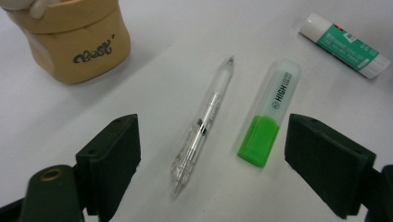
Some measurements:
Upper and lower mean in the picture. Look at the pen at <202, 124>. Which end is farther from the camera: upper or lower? the upper end
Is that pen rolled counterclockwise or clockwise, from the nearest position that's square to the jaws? clockwise
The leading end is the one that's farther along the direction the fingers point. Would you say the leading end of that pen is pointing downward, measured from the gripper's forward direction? no
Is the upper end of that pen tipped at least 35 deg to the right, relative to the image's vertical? no
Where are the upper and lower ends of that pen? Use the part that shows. <232, 56> and <170, 195>
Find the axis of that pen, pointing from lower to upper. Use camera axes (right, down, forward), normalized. [0.39, -0.82, 0.41]
